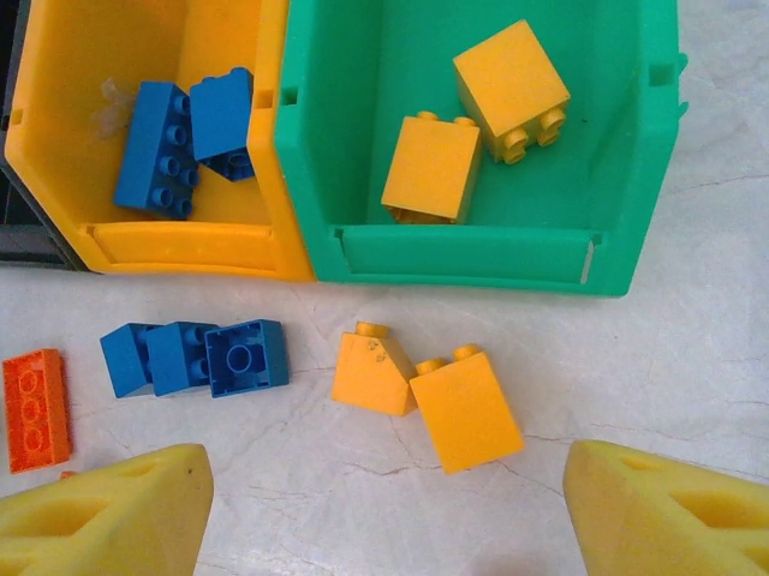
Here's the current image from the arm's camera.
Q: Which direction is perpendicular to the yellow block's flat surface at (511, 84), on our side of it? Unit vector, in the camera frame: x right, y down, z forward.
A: (-0.23, -0.10, -0.97)
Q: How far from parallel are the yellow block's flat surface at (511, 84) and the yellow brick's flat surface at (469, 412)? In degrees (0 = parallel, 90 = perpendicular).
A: 2 deg
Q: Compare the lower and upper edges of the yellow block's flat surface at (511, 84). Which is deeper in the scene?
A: upper
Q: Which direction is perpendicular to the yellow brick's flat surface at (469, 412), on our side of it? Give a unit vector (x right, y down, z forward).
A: (-0.26, -0.13, -0.96)
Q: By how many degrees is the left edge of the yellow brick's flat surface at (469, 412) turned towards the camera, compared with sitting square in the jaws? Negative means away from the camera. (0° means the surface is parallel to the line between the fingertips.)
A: -15
